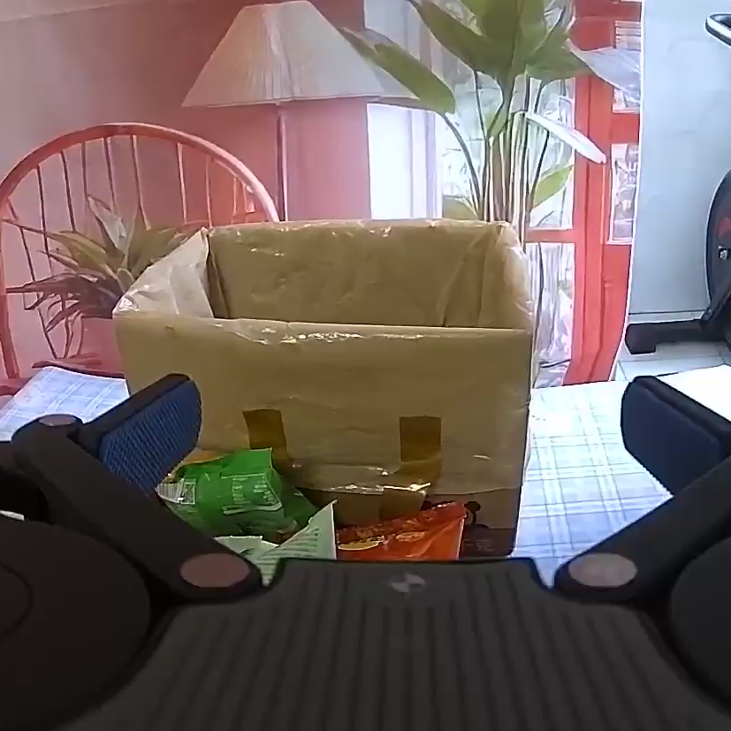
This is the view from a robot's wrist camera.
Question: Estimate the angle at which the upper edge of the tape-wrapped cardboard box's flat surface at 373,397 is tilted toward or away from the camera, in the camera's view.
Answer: 33 deg toward

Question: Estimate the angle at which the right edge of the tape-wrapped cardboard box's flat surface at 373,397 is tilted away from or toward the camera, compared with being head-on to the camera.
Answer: 7 deg toward

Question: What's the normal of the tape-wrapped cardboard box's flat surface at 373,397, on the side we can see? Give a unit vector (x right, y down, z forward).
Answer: [-0.12, 0.51, -0.85]

